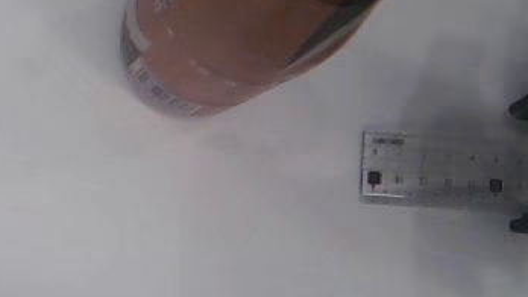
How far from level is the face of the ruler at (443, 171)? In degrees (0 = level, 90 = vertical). 1°
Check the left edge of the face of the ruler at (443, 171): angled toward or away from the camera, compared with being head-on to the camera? Toward the camera
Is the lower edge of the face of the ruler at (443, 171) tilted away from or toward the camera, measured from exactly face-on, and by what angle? Toward the camera by 7°
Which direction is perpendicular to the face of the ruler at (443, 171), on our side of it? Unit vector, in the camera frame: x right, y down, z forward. (0.42, -0.13, -0.90)
